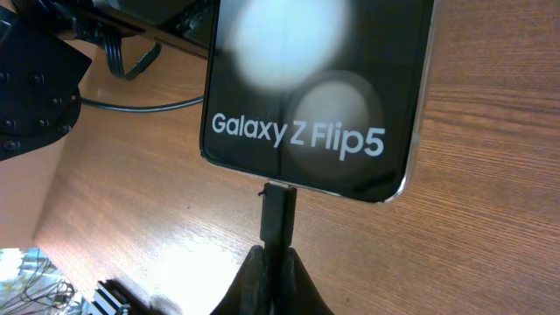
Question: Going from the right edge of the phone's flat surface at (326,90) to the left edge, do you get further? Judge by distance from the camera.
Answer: yep

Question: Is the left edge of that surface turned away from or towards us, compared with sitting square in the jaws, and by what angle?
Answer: away from us by 27°

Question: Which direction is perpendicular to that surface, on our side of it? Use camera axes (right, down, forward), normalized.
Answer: [-0.45, -0.03, -0.89]

